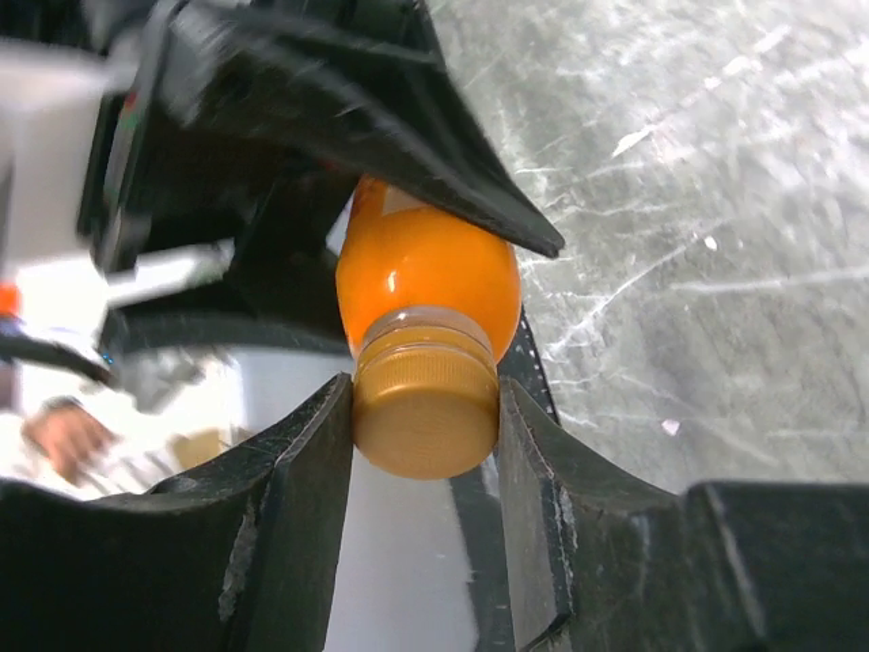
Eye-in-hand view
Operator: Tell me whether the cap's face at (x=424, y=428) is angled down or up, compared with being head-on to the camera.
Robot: down
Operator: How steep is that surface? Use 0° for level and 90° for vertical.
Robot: 59 degrees
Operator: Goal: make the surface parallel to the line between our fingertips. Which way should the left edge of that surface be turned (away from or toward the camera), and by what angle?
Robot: turn it 2 degrees away from the camera
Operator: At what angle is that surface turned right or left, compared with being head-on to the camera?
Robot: 0 degrees
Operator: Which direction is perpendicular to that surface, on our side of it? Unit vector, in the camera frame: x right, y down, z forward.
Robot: (0.01, 0.52, -0.85)
